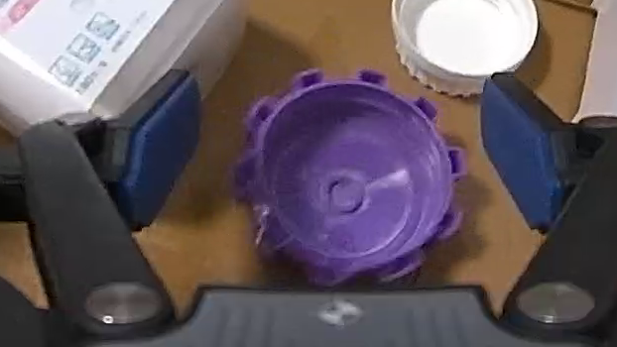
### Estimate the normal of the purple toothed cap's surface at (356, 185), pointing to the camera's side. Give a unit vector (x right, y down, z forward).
[-0.04, -0.35, -0.94]

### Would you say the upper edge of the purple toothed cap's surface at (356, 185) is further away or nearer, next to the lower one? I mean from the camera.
further away

